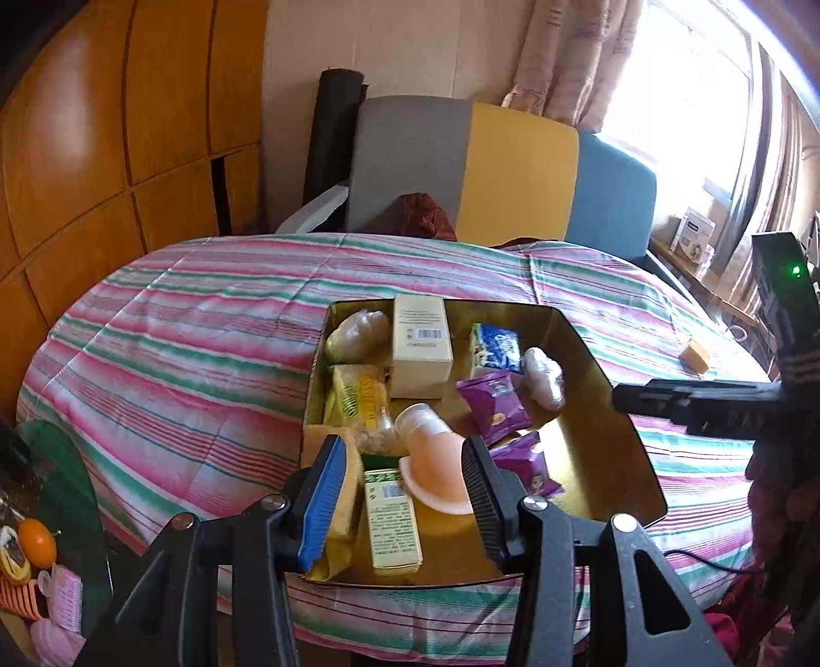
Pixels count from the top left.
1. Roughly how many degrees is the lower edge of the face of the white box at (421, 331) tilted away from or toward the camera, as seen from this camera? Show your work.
Normal (right, down, forward): (0.07, -0.76, -0.64)
Result: 50° toward
